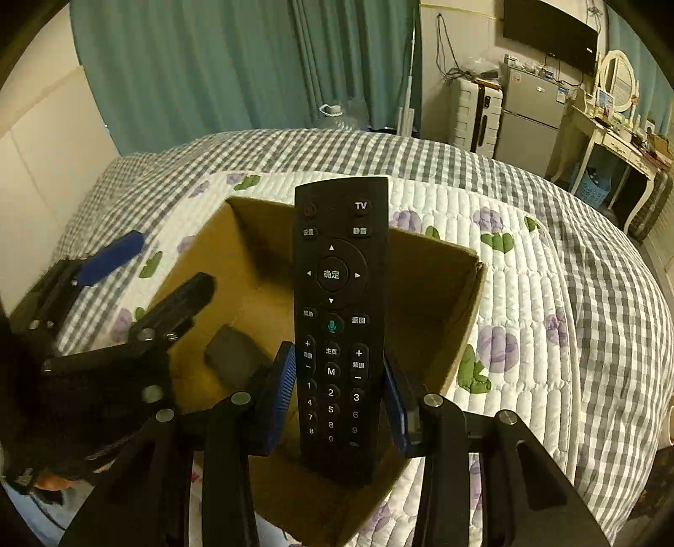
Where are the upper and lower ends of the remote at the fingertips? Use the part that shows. 341,175 and 336,484
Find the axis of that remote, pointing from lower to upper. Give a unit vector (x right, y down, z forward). [0.01, -1.00, -0.01]
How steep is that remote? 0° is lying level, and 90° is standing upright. 35°.
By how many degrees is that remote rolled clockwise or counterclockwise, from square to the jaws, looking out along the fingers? Clockwise by 1°.
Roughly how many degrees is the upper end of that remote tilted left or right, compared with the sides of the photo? Right by 1°.
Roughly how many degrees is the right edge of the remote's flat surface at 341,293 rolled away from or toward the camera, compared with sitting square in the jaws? Toward by 20°.
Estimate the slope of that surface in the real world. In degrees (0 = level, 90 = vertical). 38°.
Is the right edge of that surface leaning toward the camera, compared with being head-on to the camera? Yes.
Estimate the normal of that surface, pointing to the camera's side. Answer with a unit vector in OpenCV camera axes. [-0.34, 0.02, -0.94]
